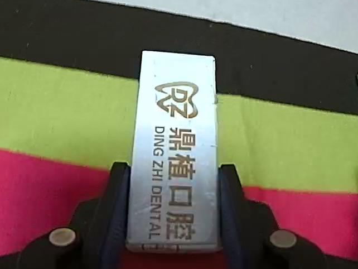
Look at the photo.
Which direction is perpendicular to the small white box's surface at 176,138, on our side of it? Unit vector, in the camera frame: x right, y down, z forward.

[0.07, -0.43, -0.90]

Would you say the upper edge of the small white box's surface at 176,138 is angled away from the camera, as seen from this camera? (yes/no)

Yes.

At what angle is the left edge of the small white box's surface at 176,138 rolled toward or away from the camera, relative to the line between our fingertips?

Toward by 3 degrees.

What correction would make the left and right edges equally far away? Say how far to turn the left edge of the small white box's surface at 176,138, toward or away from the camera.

Turn it away from the camera by 4 degrees.

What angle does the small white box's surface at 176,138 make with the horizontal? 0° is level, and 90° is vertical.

8 degrees.

